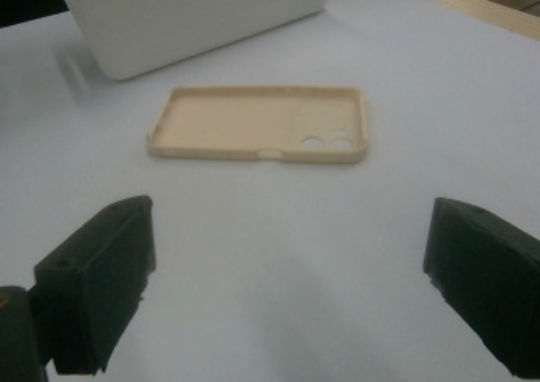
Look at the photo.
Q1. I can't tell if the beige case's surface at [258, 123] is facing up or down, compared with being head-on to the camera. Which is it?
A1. Up

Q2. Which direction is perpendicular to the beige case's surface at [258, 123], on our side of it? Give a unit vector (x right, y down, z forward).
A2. (-0.06, -0.62, -0.78)

